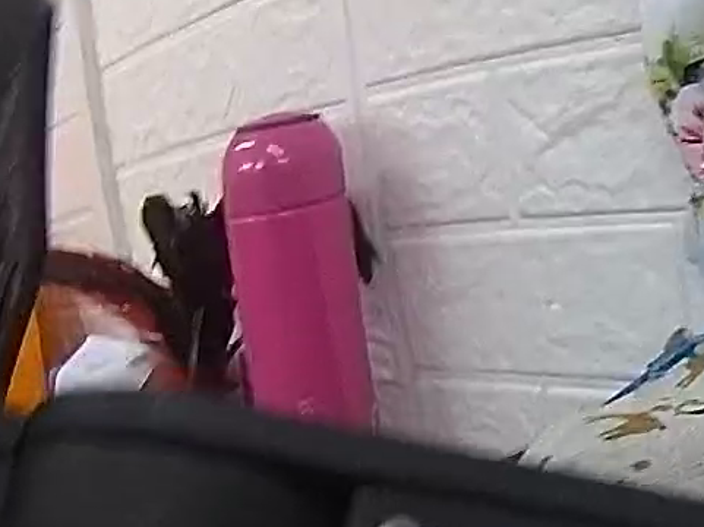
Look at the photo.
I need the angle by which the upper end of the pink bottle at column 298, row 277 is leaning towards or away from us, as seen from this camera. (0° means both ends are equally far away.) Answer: towards us by 8 degrees
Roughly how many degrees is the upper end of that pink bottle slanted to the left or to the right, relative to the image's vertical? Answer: to the left by 7 degrees
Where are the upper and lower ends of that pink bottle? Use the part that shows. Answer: column 281, row 114 and column 323, row 439
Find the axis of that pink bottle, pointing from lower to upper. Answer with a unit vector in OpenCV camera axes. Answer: [-0.14, -0.98, -0.13]
